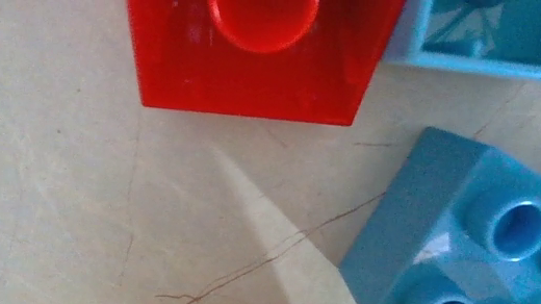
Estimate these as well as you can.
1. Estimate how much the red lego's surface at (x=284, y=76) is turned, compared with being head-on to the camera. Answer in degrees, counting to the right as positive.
3
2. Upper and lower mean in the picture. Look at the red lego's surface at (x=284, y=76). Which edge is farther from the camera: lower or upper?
The lower edge.
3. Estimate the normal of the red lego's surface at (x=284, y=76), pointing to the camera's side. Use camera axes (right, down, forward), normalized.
[0.03, 0.49, -0.87]
